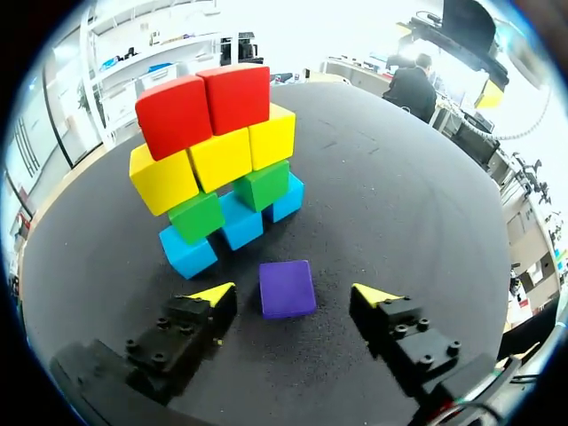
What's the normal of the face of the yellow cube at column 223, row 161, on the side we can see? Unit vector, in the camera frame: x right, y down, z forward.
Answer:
[0.60, 0.62, -0.51]
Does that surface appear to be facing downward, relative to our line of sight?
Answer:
Yes.
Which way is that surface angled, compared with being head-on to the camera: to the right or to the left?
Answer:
Right.
